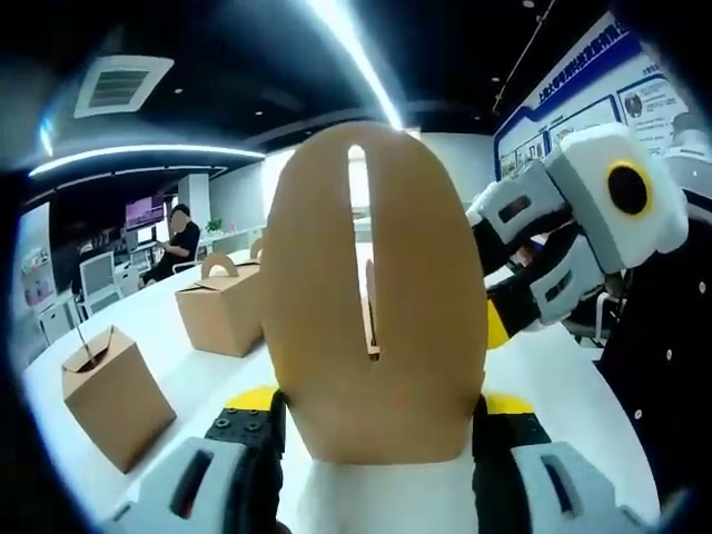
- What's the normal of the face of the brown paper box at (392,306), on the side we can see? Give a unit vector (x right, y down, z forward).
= [-0.12, 0.24, -0.96]
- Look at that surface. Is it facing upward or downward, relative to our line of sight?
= Down.
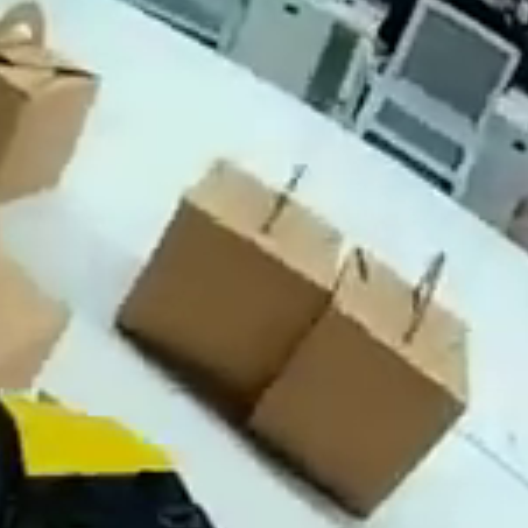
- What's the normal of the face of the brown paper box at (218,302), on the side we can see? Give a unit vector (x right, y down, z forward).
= [-0.20, 0.30, -0.93]
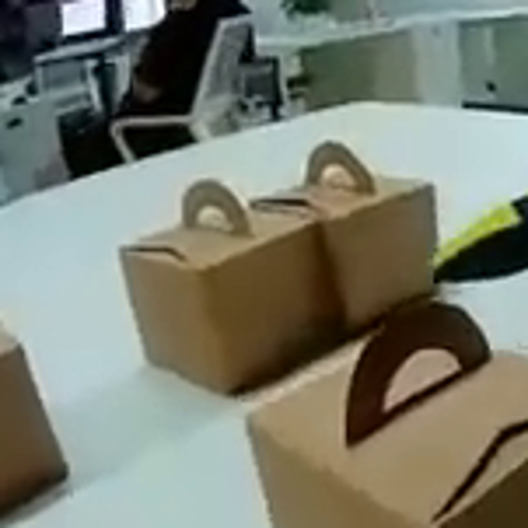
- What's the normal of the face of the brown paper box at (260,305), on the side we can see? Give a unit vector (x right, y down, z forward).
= [0.60, 0.16, -0.78]
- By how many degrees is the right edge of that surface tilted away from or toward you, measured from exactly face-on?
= 38° away.
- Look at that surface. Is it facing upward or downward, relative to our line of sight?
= Down.
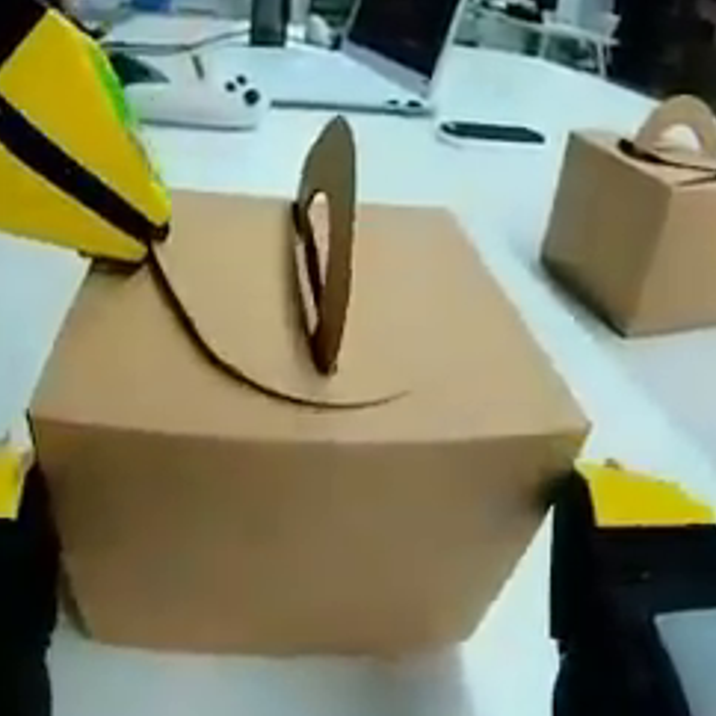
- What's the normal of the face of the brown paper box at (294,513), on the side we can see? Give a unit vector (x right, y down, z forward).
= [0.14, 0.63, -0.77]
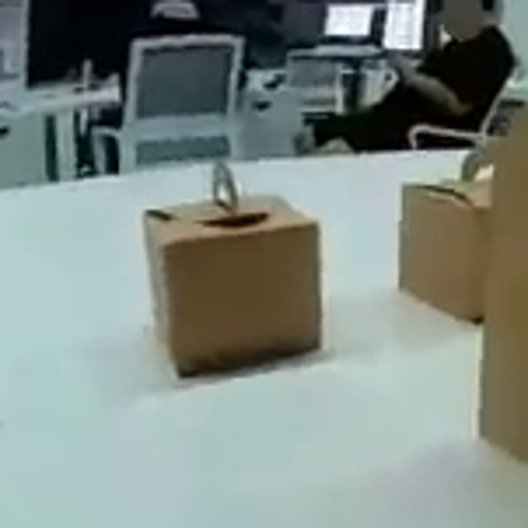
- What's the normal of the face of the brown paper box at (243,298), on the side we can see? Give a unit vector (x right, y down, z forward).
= [0.29, 0.26, -0.92]
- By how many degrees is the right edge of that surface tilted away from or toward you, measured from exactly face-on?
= 16° away.
